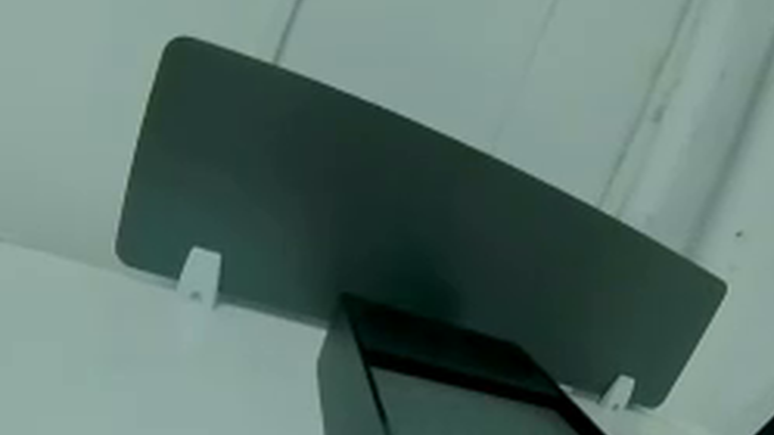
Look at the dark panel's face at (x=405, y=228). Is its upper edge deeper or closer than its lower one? closer
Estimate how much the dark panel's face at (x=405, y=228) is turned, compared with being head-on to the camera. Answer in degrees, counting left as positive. -12
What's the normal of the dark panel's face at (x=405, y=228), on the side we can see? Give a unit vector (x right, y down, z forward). [0.17, 0.20, -0.97]
